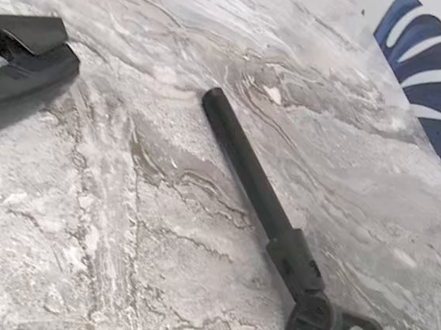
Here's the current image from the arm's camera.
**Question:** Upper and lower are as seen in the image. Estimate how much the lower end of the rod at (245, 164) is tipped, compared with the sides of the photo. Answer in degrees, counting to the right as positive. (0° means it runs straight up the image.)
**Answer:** 27

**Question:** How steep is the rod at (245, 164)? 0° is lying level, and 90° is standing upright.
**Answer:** 1°

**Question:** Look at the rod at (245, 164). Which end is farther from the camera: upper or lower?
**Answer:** upper

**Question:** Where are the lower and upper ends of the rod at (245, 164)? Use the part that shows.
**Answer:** (281, 236) and (207, 91)

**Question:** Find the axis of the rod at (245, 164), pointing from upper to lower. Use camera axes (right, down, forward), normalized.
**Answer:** [0.46, 0.83, -0.31]

